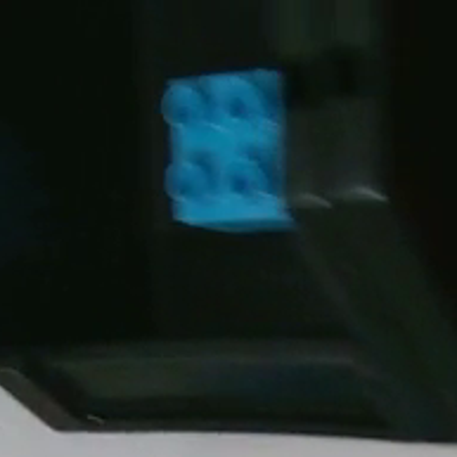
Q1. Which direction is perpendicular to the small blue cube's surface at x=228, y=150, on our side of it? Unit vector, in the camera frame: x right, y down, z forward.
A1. x=-0.59, y=-0.13, z=-0.80

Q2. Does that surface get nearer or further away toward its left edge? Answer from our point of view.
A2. Further away.

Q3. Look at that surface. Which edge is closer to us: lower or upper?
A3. Lower.

